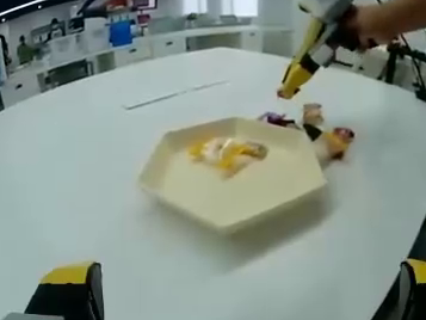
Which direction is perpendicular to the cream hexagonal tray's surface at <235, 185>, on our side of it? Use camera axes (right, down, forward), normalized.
x=-0.06, y=-0.84, z=-0.55
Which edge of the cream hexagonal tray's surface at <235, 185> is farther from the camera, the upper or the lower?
upper
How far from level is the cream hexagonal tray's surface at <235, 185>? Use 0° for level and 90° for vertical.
1°
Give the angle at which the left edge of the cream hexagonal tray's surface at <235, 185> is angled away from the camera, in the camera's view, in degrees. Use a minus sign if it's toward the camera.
1
